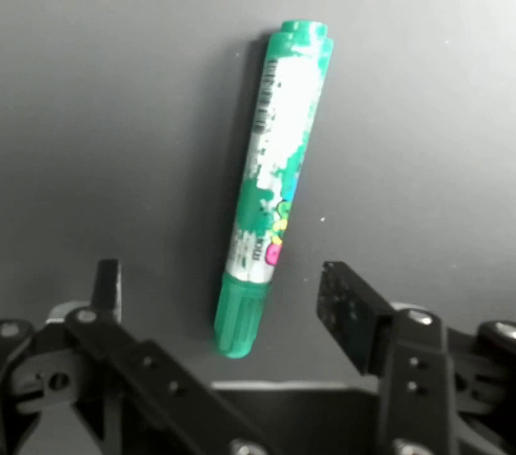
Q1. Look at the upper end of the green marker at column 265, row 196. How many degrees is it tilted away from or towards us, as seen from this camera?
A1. 14° towards us

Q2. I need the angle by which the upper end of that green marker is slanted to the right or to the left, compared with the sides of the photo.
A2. 12° to the right

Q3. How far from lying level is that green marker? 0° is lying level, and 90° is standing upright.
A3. 2°

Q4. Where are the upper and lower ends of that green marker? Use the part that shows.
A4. column 303, row 20 and column 231, row 357

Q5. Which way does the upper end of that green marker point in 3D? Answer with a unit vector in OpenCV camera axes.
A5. [0.19, -0.94, -0.28]

